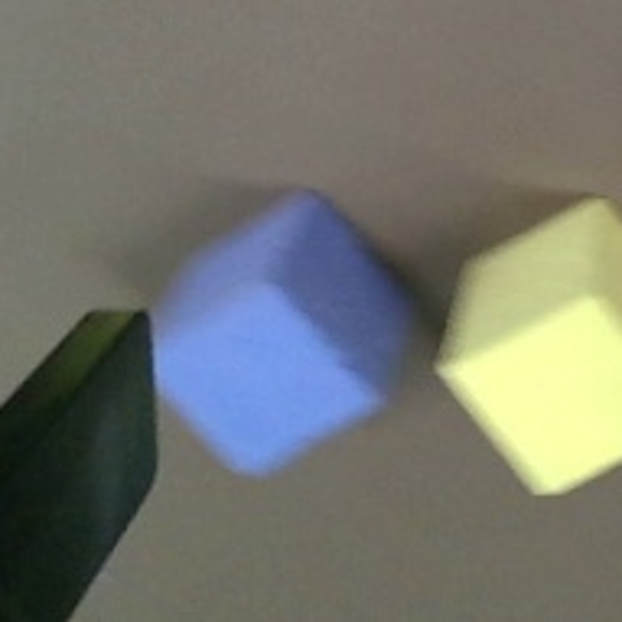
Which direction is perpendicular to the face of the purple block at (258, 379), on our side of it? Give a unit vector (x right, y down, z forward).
[-0.22, 0.57, -0.80]
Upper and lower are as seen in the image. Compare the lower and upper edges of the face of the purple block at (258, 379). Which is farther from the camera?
Lower
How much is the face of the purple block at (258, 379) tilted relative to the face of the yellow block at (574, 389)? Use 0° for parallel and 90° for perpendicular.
1°
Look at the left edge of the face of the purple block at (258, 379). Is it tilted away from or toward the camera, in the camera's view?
Away
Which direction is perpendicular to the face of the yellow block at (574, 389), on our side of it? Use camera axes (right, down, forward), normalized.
[-0.22, 0.58, -0.79]
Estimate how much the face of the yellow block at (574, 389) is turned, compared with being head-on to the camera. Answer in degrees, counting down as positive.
39
